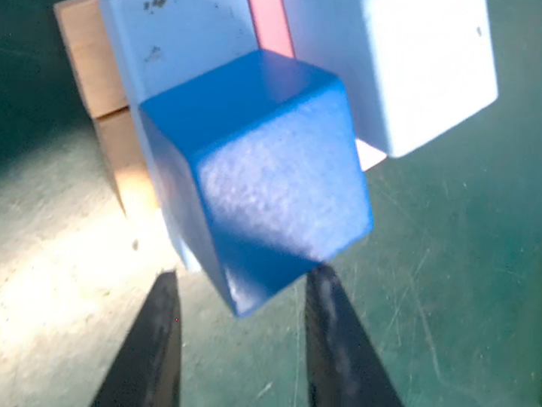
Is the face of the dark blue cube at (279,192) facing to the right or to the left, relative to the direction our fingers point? To the right.
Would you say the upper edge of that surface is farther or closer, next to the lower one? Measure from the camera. Closer.
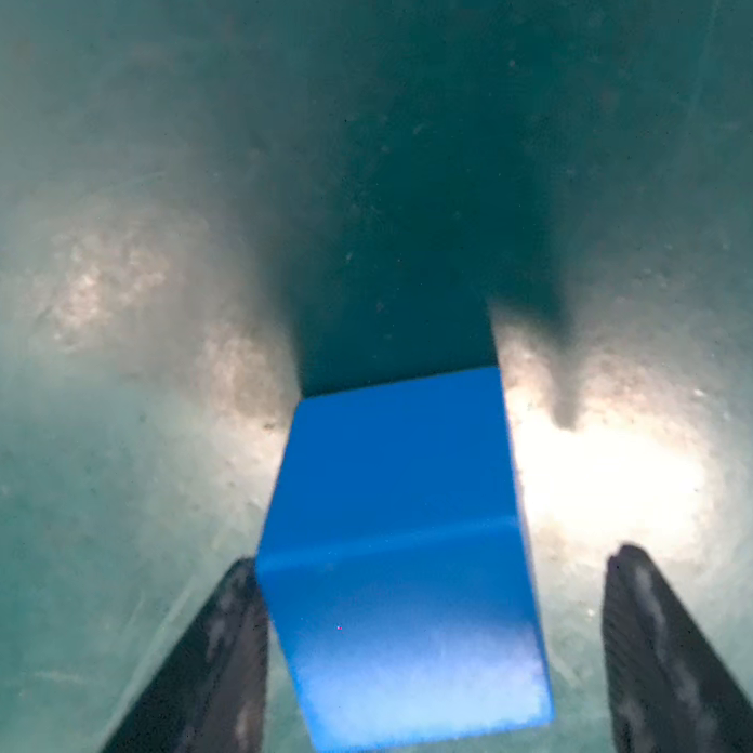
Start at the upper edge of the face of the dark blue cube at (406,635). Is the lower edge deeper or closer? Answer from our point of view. Deeper.
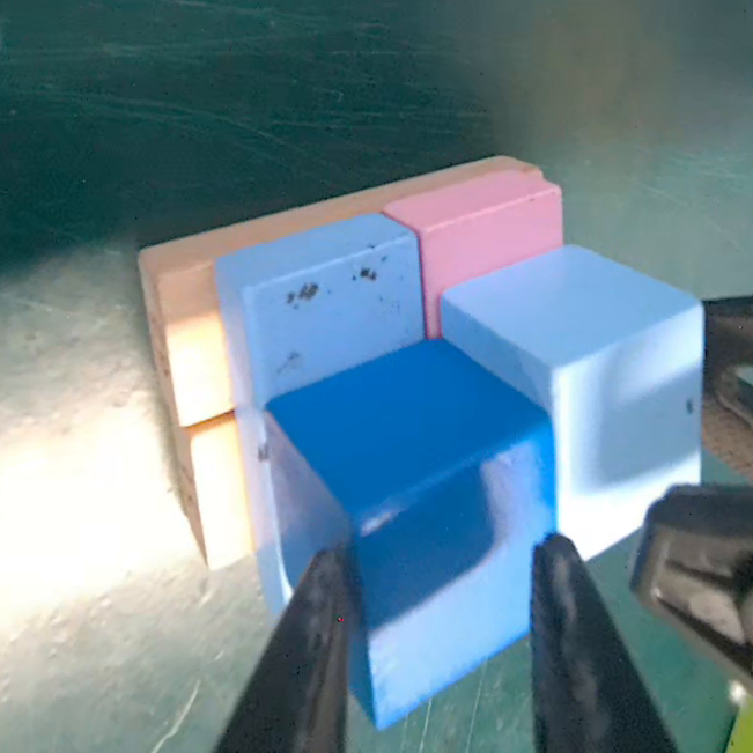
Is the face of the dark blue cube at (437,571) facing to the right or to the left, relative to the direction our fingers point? To the right.
